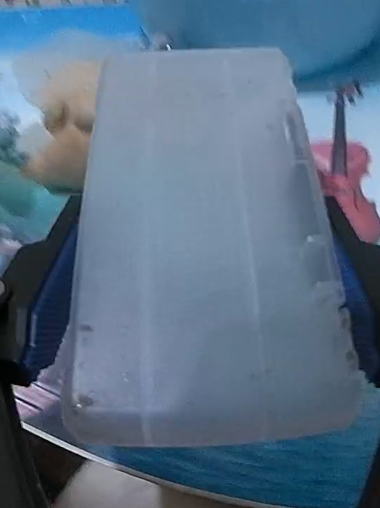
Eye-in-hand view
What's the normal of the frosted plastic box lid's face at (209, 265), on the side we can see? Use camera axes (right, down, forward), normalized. [-0.02, -0.41, -0.91]
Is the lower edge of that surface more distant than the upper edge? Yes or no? no
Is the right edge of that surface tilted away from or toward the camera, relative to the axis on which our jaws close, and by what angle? 0 degrees
